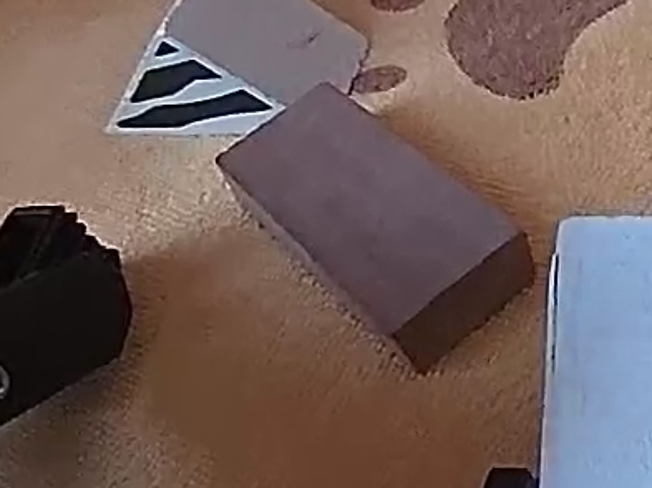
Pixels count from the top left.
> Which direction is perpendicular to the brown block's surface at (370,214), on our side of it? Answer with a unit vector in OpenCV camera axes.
[-0.35, -0.60, -0.72]
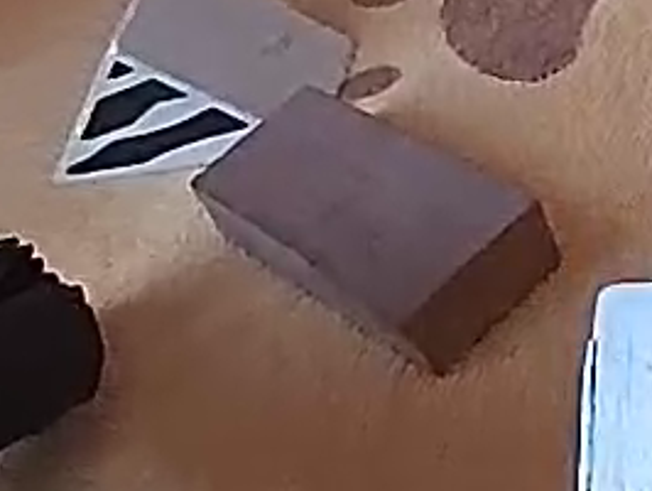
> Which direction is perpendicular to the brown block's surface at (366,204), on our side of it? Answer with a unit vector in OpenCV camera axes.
[-0.41, -0.65, -0.64]
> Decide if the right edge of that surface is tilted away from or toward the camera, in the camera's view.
Toward.
